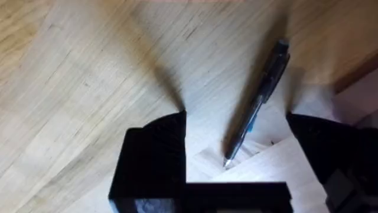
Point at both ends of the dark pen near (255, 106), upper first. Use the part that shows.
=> (289, 41) and (223, 166)
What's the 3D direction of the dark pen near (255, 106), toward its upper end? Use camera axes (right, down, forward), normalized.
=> (0.25, -0.79, -0.56)
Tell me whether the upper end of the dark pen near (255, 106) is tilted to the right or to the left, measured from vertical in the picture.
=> to the right
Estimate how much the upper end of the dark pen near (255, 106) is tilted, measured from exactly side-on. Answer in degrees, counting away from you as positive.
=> -30
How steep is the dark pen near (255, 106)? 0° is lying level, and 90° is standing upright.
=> 2 degrees
